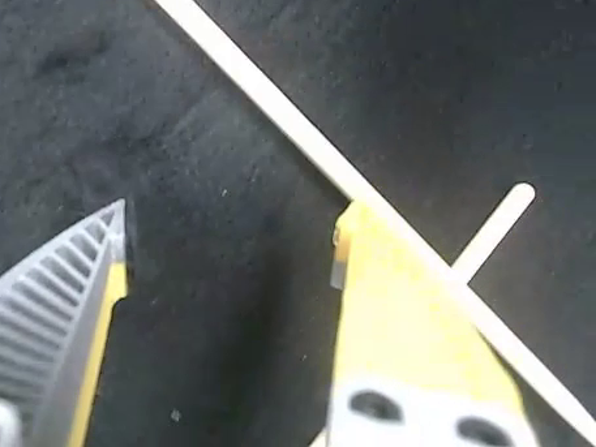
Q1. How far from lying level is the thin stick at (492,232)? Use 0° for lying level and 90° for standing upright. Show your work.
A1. Ends: upper (529,184); lower (456,278)
Axis, lower to upper (right, down, forward): x=0.62, y=-0.78, z=0.06
Up: x=0.43, y=0.26, z=-0.86
Result: 0 deg.

